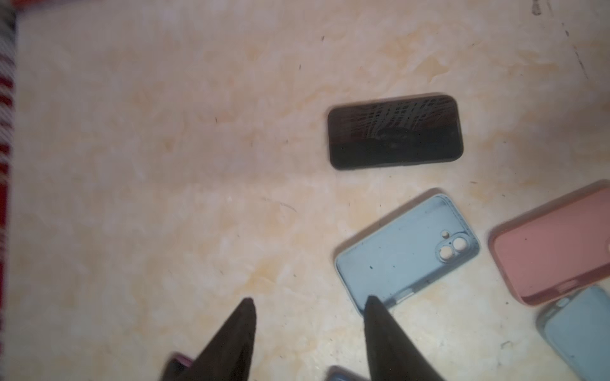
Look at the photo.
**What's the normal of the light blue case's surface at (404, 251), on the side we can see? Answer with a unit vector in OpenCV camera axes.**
x=-0.12, y=-0.11, z=-0.99

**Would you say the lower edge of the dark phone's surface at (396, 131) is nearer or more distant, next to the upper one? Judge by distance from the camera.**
nearer

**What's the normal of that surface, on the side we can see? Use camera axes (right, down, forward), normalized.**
x=-0.14, y=-0.08, z=-0.99

